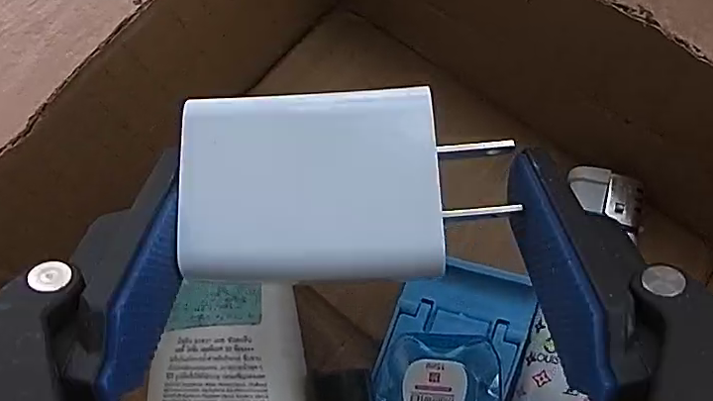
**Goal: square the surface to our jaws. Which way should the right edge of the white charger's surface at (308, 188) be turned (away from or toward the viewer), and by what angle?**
Turn it away from the viewer by 2 deg

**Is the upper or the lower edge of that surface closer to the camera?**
The lower edge

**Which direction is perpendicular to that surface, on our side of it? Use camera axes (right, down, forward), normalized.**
[-0.02, -0.20, -0.98]

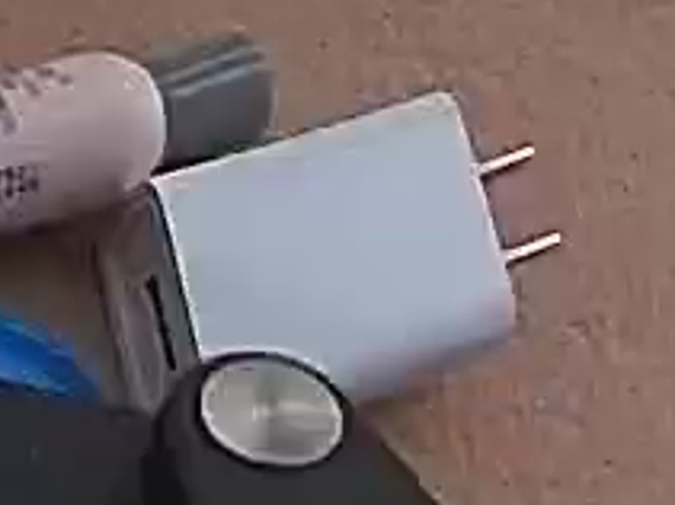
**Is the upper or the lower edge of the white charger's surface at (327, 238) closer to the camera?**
The lower edge

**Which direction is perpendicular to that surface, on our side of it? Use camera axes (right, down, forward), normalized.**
[0.45, -0.29, -0.85]

